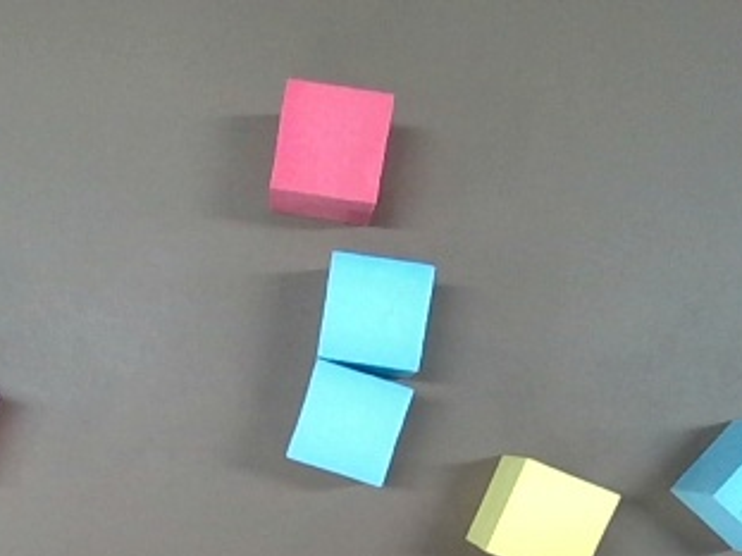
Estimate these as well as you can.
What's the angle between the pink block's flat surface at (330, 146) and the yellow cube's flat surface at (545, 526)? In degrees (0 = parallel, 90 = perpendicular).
2°

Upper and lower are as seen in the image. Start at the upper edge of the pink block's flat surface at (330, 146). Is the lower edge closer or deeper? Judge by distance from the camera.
closer

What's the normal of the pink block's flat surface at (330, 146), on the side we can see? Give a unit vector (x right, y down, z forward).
x=0.10, y=-0.13, z=-0.99

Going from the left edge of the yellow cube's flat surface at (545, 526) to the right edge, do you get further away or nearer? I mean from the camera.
further away

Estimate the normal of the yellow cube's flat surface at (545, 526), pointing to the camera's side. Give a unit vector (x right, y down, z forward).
x=0.09, y=-0.16, z=-0.98

